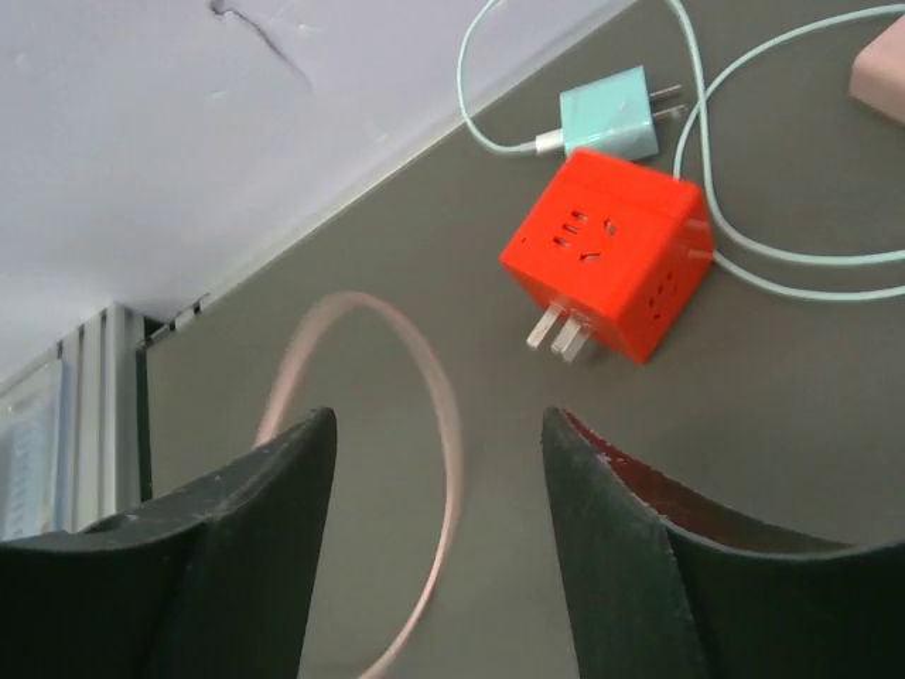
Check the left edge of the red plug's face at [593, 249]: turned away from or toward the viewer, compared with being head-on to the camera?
away
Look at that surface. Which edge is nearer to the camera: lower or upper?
lower
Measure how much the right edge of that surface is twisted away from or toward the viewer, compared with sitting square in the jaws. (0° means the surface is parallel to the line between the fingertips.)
29° toward
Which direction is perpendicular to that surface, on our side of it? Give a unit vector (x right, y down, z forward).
x=-0.46, y=-0.32, z=-0.83
